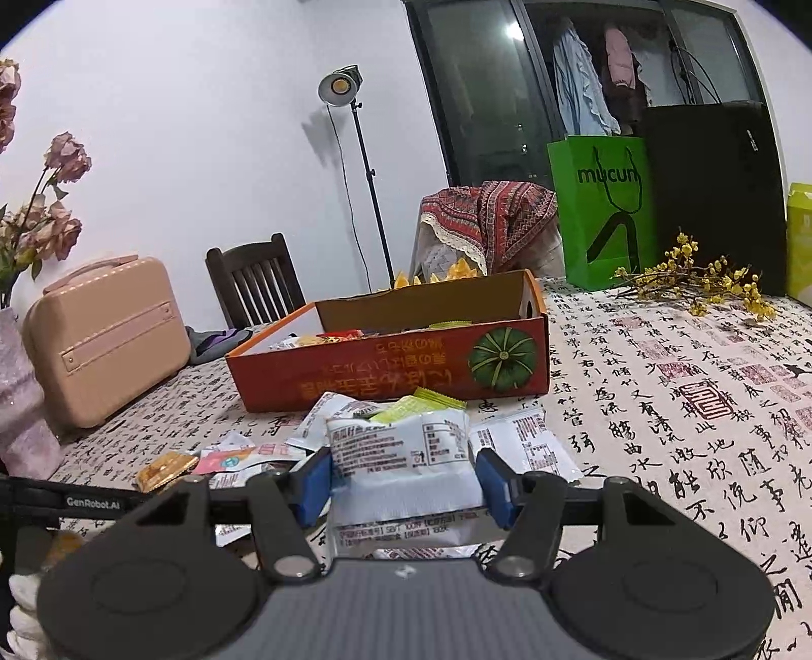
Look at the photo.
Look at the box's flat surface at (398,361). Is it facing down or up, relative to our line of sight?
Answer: down
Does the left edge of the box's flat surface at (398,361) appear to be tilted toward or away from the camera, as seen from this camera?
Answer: away
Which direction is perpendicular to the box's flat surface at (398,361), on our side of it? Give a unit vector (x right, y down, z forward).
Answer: (-0.22, 0.37, -0.90)
